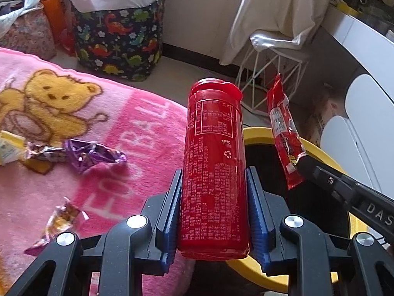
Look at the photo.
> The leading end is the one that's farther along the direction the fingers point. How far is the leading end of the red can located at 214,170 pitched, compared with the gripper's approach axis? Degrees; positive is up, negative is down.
39
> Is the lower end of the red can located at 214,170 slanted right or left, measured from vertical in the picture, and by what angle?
1° right
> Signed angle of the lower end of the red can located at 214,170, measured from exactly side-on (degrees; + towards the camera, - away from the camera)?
28
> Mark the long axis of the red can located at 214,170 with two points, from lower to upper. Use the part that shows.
215,261 and 213,78
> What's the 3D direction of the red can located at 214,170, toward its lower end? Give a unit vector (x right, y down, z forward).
x=-0.03, y=0.87, z=-0.49
